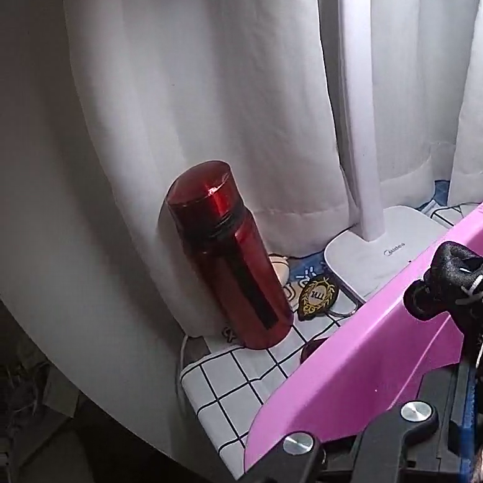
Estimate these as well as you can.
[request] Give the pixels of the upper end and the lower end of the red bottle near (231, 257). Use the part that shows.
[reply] (194, 166) and (278, 343)
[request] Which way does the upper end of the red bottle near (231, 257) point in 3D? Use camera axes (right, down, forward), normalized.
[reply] [-0.38, -0.79, -0.48]
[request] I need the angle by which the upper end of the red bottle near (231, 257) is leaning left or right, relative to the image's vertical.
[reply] left by 25 degrees
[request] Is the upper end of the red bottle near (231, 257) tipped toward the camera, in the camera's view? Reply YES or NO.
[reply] YES
